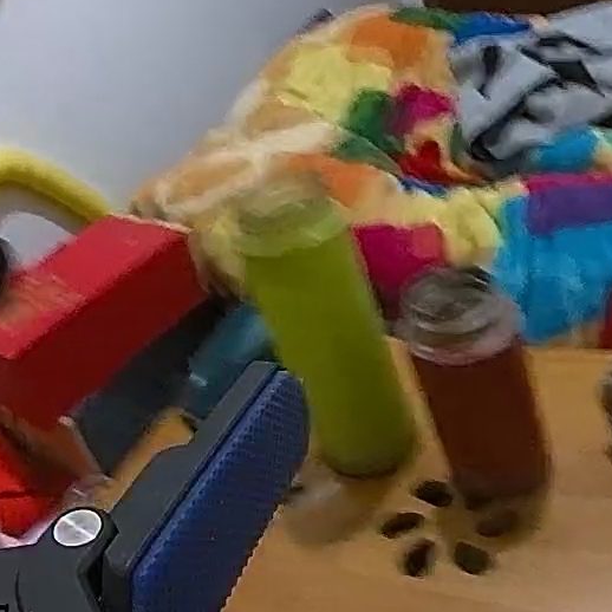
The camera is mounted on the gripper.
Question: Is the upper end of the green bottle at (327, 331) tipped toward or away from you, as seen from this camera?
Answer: Toward.

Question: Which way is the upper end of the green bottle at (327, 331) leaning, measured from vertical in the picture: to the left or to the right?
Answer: Left.

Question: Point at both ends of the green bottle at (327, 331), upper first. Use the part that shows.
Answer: (275, 187) and (389, 472)

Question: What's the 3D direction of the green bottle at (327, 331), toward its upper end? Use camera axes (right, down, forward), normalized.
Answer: [-0.32, -0.83, -0.46]

